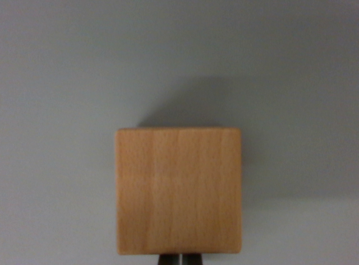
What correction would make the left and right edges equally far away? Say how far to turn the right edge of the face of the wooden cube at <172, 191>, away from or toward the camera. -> turn it 2 deg away from the camera
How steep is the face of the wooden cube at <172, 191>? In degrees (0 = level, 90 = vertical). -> 1 deg
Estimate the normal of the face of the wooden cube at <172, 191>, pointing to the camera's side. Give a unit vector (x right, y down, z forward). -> x=-0.01, y=0.05, z=-1.00
